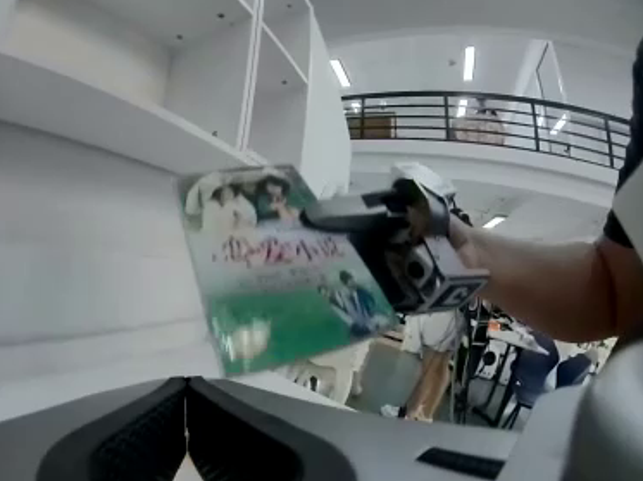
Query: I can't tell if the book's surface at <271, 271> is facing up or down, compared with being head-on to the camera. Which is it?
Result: Up
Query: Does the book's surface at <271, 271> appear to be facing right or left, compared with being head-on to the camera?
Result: Right
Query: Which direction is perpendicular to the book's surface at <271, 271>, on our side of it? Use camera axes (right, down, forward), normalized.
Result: (0.37, -0.63, -0.68)
